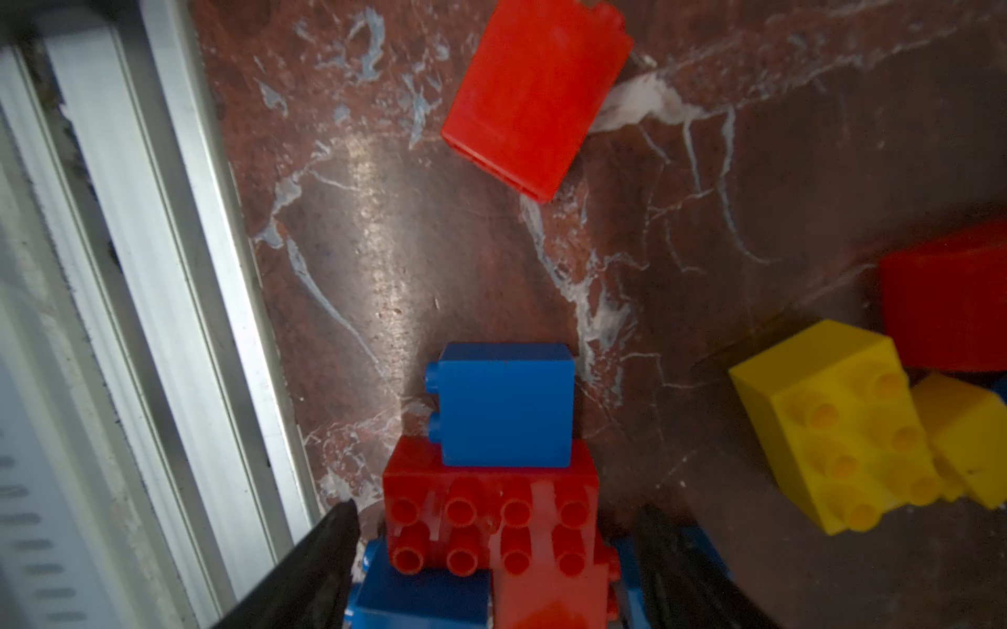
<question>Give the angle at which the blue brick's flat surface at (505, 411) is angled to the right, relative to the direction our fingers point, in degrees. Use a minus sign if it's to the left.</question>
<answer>-3</answer>
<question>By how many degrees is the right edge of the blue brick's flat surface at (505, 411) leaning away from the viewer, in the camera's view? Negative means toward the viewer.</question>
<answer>0</answer>
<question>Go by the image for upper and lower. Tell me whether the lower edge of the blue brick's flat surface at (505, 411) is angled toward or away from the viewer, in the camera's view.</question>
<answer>Away</answer>
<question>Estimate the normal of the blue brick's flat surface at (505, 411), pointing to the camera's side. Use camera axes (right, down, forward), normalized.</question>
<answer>(0.00, 0.23, -0.97)</answer>
